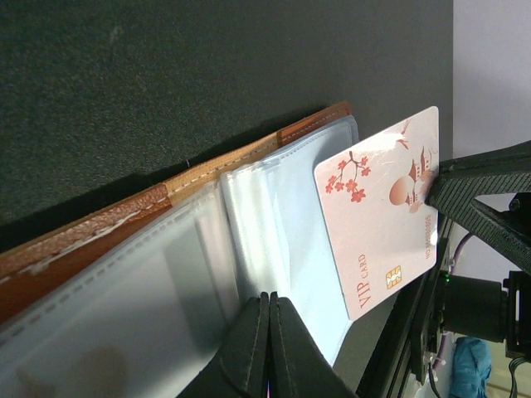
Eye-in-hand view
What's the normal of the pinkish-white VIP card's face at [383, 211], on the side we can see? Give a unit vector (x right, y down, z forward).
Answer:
x=0.44, y=0.37, z=-0.82
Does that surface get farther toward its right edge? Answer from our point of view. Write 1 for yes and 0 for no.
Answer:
1
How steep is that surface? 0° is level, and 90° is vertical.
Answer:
33°.
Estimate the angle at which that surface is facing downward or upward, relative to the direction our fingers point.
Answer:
Upward by 1°.
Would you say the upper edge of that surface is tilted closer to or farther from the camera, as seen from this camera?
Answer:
Closer to the camera.
